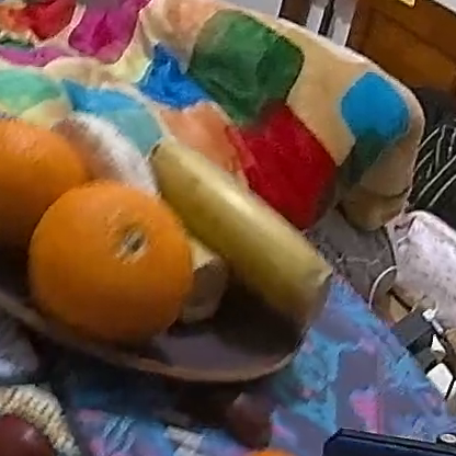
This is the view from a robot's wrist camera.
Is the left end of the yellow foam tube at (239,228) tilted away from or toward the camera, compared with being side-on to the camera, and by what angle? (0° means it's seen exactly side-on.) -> away by 18 degrees
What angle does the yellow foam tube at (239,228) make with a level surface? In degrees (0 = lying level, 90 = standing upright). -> 11 degrees
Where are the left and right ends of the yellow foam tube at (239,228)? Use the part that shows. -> (152,150) and (320,311)
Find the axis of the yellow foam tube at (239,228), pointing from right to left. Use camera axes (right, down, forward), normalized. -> (-0.72, -0.62, 0.32)
